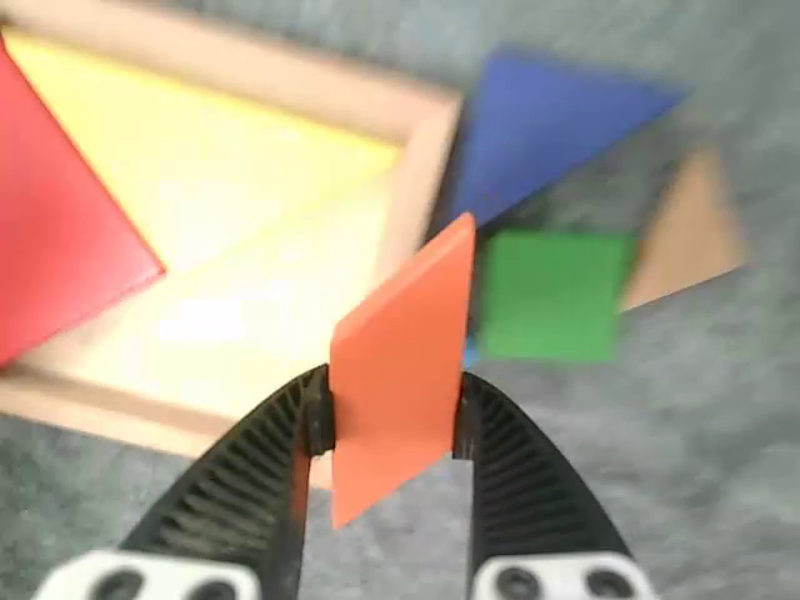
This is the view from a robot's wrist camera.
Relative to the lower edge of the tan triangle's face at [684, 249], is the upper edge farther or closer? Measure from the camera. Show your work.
Normal (right, down, forward): x=0.06, y=0.32, z=-0.94
Result: Closer
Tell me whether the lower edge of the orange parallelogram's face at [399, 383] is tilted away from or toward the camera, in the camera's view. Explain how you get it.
Normal (right, down, forward): x=0.05, y=0.50, z=-0.87
Result: Away
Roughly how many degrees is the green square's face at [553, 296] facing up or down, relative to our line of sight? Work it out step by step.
Normal (right, down, forward): x=-0.02, y=0.32, z=-0.95
Result: Down by 19°
